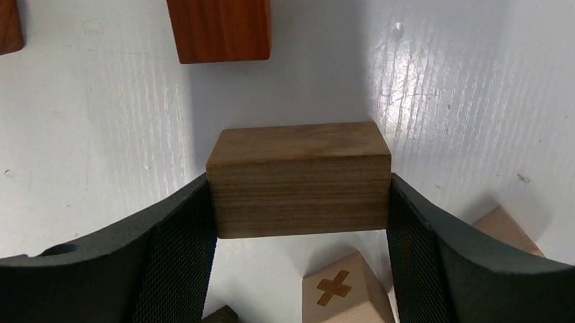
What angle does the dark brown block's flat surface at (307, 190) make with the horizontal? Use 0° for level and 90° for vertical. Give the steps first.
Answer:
Normal (right, down, forward): [-0.03, 0.44, -0.90]
Up: [-0.04, 0.43, -0.90]
Result: 1 degree.
